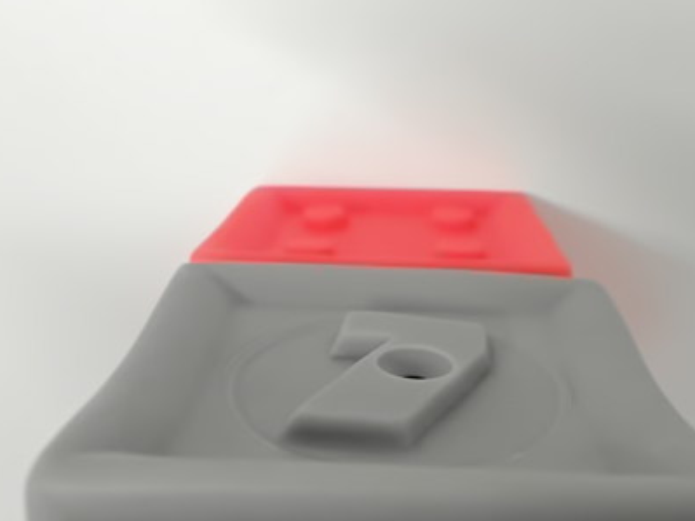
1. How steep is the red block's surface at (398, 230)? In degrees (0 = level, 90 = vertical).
88°
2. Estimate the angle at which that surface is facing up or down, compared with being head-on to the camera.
Up by 74°
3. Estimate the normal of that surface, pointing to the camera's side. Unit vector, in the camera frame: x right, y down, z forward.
(0.01, -0.95, -0.30)
